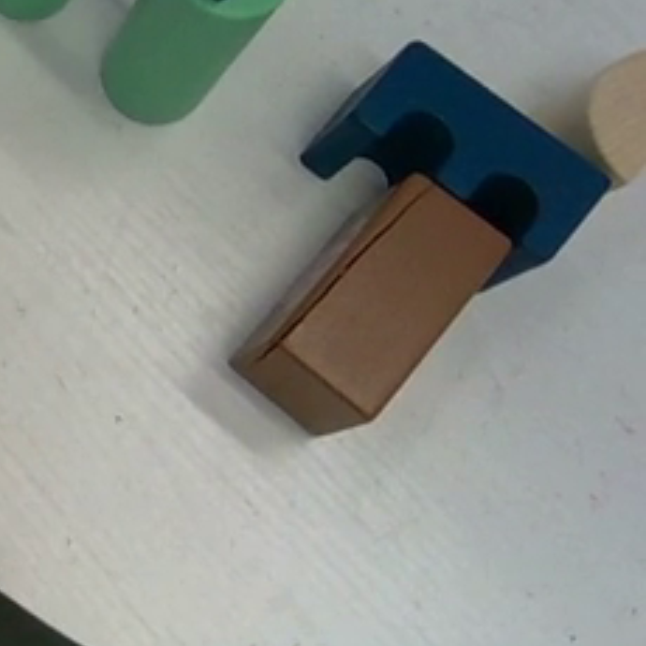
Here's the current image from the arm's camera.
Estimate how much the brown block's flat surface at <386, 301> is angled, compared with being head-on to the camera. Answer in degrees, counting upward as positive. 17
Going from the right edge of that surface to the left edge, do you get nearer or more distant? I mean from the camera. Nearer
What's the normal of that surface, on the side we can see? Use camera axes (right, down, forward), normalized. [0.42, -0.25, -0.87]
